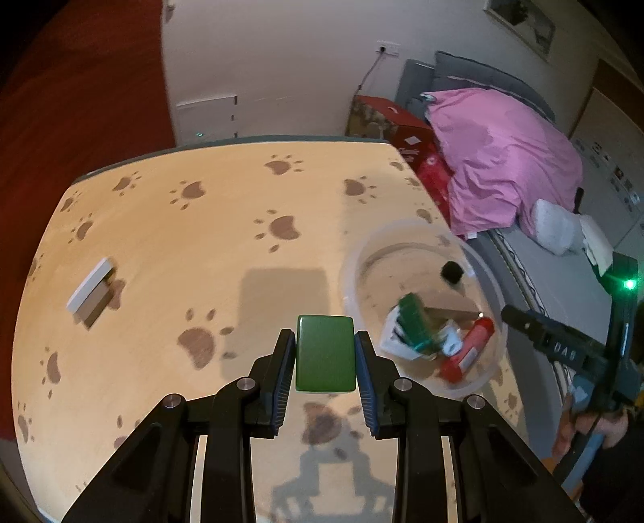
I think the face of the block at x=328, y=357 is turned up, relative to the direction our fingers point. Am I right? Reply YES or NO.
YES
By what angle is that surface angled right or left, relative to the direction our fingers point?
0°
